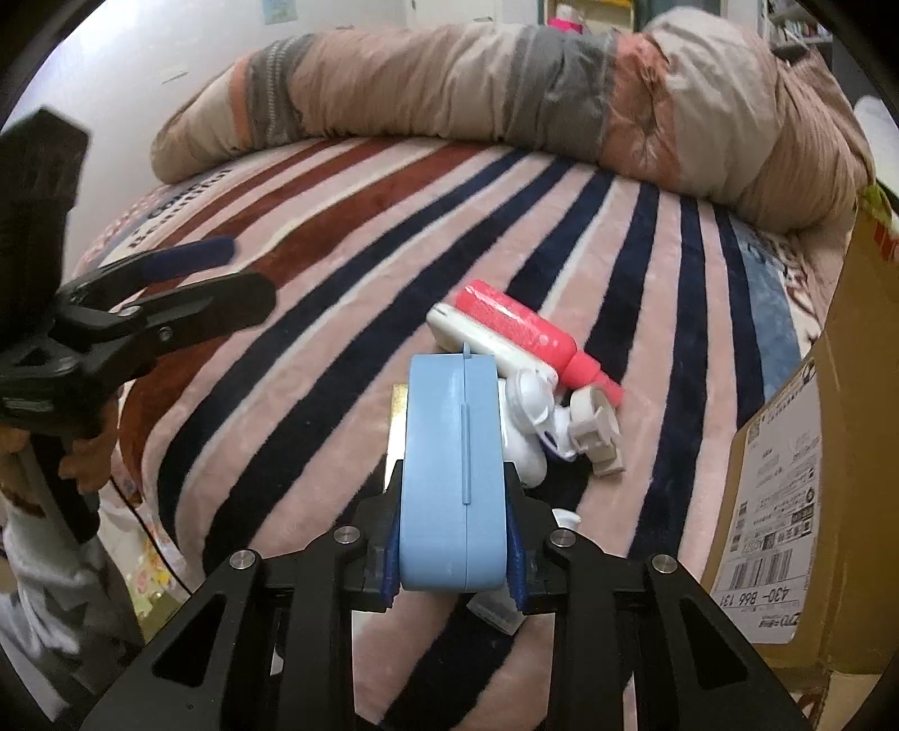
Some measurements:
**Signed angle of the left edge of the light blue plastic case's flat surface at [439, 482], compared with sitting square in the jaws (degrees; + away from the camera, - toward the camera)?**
0

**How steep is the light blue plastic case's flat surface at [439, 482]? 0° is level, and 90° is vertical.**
6°.

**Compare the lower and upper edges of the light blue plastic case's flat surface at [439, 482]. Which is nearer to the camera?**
Lower.

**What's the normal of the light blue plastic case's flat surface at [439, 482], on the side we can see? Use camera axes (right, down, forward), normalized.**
[0.01, -0.52, -0.85]

